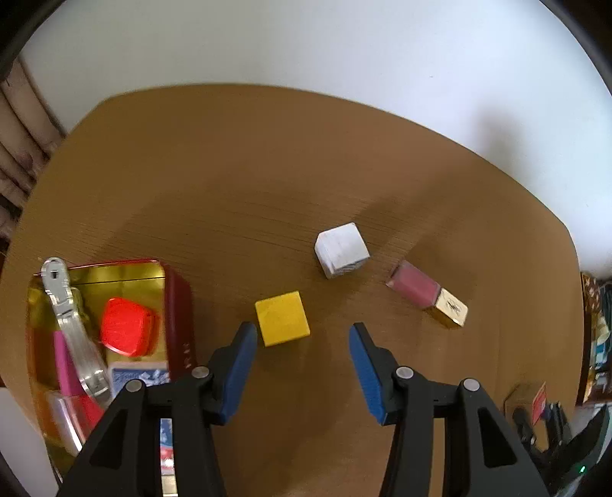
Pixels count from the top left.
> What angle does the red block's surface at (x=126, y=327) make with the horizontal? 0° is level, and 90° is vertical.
8°
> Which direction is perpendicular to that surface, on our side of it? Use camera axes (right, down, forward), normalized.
(0.21, -0.46, -0.86)
